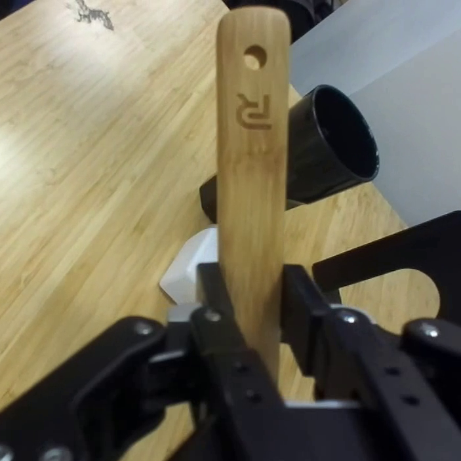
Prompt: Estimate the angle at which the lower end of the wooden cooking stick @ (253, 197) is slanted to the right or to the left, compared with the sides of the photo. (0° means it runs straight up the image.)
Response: 0 deg.

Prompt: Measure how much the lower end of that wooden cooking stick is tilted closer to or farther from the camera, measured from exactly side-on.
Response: 6 deg farther.

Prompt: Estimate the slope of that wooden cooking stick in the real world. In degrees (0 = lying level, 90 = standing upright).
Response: 25 deg.

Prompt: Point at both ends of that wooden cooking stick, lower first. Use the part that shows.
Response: (254, 377) and (251, 7)

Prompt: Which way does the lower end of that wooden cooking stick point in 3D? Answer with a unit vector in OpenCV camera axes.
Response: (0.02, 0.99, 0.15)

